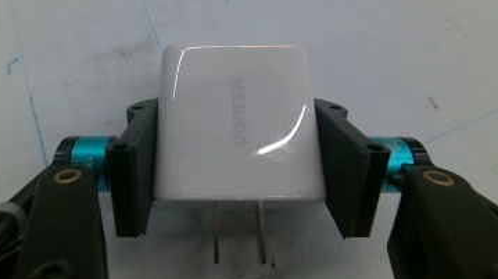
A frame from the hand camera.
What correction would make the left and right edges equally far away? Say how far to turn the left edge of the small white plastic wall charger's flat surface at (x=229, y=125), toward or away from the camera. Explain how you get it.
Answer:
Normal (right, down, forward): [0.10, -0.34, -0.94]
Result: turn it away from the camera by 2 degrees
